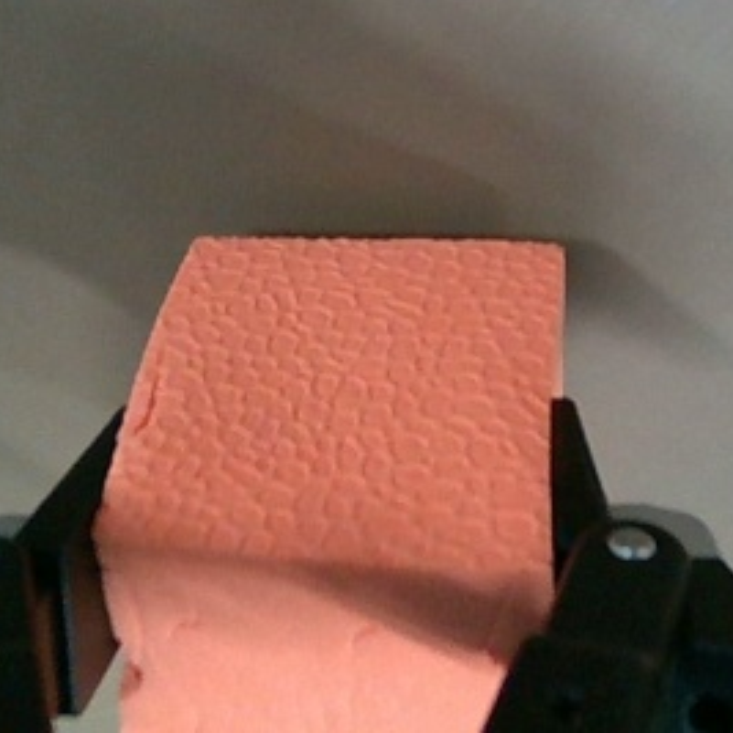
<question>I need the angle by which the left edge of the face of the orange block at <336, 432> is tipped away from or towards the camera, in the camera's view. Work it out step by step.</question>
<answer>Normal (right, down, forward): [-0.04, -0.59, -0.81]
Result: 4° away from the camera</answer>
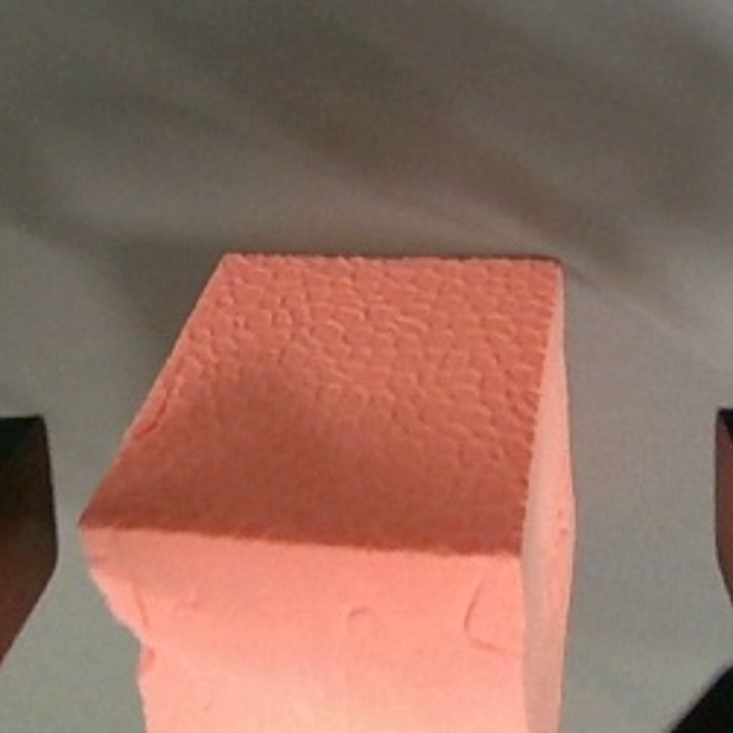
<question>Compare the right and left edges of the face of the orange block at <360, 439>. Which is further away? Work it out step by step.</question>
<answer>Normal (right, down, forward): [-0.13, -0.74, -0.66]
Result: the left edge</answer>
